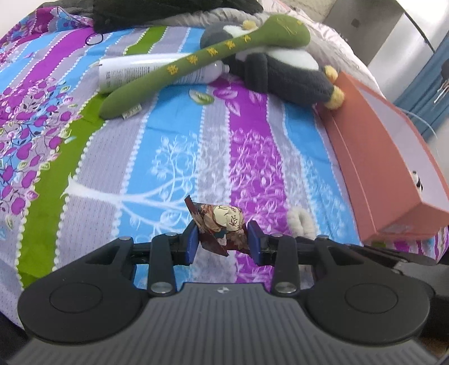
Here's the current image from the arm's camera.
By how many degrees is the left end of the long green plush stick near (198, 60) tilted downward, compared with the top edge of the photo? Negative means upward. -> 24
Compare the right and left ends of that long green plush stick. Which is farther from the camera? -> the right end
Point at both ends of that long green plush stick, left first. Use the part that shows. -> (100, 116) and (306, 24)
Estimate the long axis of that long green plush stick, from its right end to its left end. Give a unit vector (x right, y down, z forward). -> [-0.78, 0.58, -0.24]
